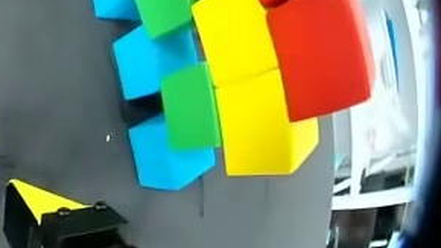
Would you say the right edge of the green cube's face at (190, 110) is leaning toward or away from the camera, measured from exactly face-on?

toward

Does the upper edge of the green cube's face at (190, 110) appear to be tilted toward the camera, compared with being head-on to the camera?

yes

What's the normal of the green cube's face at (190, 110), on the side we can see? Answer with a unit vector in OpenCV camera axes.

(-0.57, 0.19, -0.80)

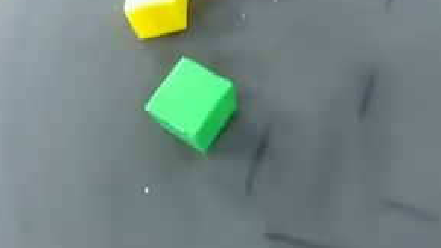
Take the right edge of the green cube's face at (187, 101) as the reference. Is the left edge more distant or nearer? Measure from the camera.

more distant

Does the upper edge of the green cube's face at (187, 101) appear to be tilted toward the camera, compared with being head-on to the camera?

no

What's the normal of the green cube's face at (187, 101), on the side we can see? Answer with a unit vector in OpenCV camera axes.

(-0.17, -0.30, -0.94)

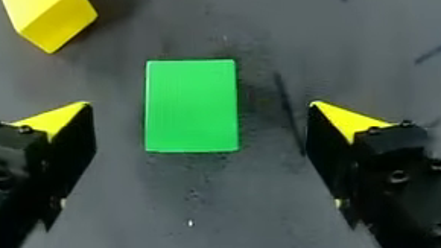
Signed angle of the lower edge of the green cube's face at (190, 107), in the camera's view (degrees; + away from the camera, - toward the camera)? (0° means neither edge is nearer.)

-4

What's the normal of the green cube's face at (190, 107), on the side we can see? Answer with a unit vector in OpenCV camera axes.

(0.02, -0.02, -1.00)

